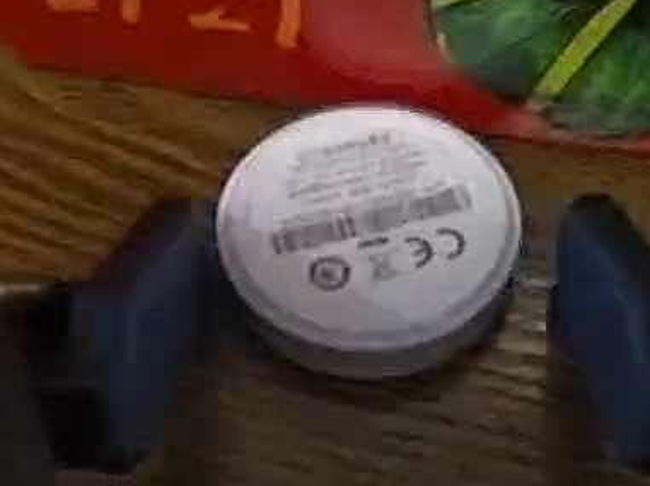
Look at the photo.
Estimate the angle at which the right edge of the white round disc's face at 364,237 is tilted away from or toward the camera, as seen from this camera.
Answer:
1 deg toward the camera
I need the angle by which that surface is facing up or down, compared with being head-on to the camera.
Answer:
34 deg up
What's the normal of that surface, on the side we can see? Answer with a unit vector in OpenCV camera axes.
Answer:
(-0.04, -0.55, -0.83)
